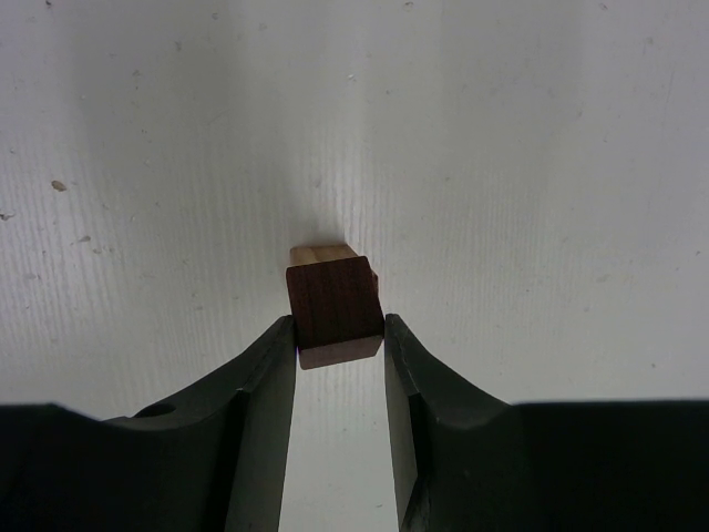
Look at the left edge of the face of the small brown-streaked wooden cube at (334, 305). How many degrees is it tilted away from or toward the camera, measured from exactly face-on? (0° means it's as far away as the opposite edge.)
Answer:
toward the camera by 2°
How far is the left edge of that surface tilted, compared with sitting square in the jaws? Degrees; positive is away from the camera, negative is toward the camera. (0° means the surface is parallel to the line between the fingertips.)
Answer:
-5
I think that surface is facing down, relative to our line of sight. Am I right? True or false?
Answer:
false
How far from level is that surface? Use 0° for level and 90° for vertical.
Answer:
39°
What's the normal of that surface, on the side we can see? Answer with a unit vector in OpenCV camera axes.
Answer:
x=0.08, y=-0.41, z=-0.91
